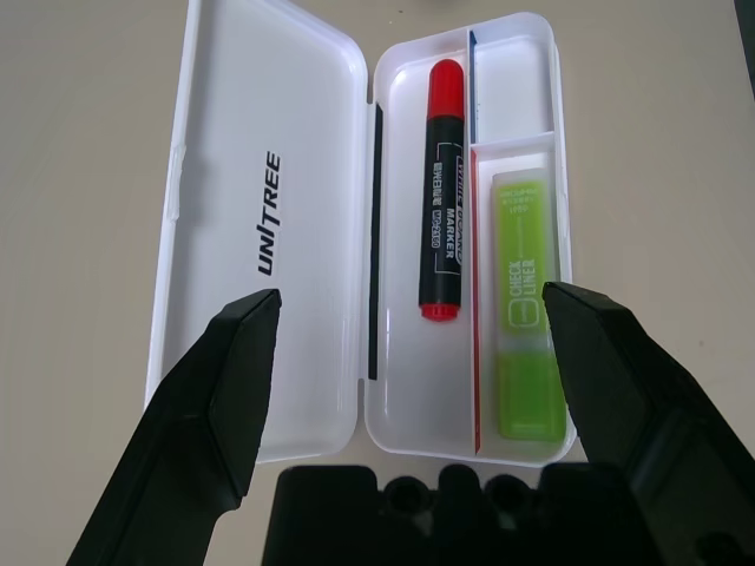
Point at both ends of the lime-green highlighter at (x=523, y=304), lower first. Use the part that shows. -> (x=525, y=440) and (x=520, y=171)
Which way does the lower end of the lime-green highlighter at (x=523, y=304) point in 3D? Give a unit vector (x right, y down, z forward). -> [-0.04, 0.98, -0.21]
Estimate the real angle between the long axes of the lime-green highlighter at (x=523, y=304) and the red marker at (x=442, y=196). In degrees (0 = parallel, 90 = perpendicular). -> 1°
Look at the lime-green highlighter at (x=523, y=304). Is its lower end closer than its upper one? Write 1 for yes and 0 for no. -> 1
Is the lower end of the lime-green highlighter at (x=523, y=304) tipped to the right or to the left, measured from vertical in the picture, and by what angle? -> Right by 1°
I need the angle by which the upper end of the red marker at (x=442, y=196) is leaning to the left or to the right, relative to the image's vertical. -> Right by 2°
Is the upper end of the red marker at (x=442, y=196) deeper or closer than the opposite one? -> Deeper
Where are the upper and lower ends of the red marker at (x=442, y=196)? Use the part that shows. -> (x=446, y=59) and (x=439, y=321)
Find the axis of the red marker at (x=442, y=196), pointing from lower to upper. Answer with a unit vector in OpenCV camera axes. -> [0.06, -0.98, 0.21]
